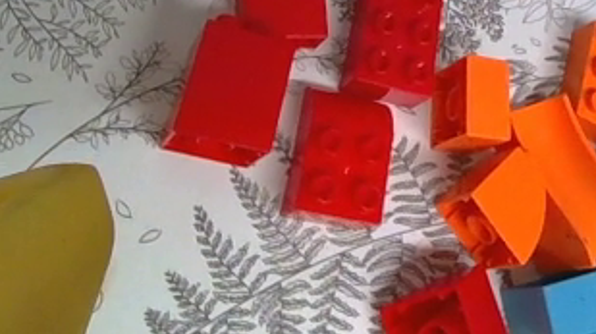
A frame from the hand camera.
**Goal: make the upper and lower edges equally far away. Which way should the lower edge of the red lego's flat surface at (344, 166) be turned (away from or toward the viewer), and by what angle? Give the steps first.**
Normal (right, down, forward): (0.24, -0.22, -0.95)
Result: Turn it away from the viewer by 13 degrees

